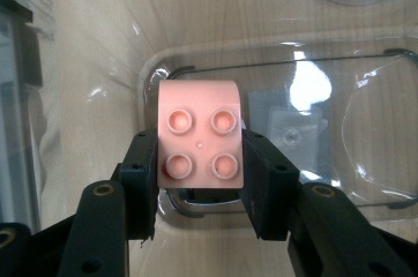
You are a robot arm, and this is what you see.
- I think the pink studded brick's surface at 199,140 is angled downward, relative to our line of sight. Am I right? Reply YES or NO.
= NO
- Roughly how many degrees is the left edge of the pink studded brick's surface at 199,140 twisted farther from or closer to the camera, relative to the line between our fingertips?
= Farther by 1°.
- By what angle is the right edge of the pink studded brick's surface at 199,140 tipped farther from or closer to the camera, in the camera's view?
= Farther by 5°.
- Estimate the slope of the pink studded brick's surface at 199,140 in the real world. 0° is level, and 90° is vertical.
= 14°.
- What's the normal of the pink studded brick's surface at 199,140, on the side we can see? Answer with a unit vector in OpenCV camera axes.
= [0.12, -0.17, -0.98]
